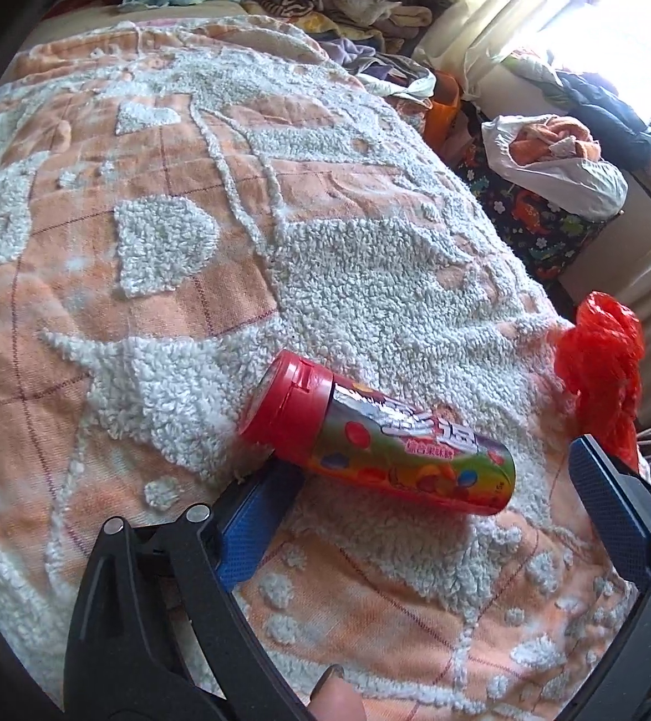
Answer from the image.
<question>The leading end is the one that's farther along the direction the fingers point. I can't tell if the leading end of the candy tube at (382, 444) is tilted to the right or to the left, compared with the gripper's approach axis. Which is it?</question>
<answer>to the right</answer>
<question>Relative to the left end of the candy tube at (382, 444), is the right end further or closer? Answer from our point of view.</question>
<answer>further</answer>
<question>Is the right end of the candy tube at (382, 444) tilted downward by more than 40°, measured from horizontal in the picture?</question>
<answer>no</answer>
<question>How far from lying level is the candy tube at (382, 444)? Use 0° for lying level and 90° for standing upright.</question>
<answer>1°</answer>
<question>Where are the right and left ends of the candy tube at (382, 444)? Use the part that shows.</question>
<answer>(515, 488) and (253, 389)</answer>
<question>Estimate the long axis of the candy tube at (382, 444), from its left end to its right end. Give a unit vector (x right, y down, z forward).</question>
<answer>[0.89, 0.43, 0.17]</answer>
